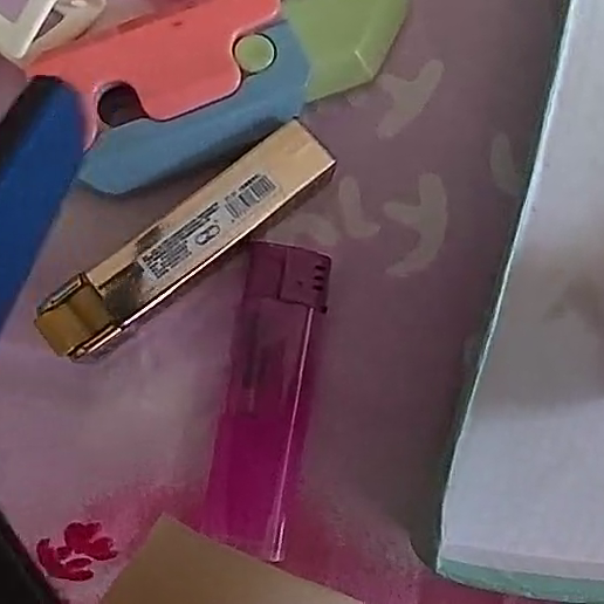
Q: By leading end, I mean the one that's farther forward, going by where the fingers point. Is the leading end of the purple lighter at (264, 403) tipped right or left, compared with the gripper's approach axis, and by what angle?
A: Right by 11 degrees
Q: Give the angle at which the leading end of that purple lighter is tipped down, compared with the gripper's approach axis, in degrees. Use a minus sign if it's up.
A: -37
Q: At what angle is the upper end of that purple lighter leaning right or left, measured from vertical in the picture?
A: Right by 11 degrees
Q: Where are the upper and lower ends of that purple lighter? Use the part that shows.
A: (295, 246) and (234, 556)
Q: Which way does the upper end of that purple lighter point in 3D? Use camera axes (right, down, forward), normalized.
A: (0.18, -0.98, 0.07)
